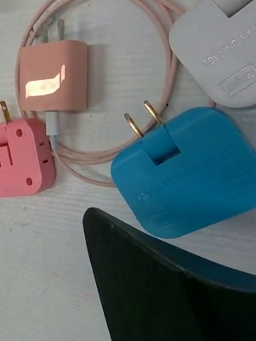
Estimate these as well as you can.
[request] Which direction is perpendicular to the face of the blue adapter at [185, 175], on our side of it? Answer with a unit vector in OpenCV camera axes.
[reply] x=-0.26, y=0.19, z=-0.95
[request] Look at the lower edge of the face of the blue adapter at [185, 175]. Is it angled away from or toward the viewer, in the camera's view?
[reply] Away
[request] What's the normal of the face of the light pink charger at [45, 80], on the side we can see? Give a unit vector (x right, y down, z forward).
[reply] x=-0.35, y=0.17, z=-0.92
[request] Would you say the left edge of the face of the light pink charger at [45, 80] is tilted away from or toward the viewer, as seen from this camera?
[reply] Away
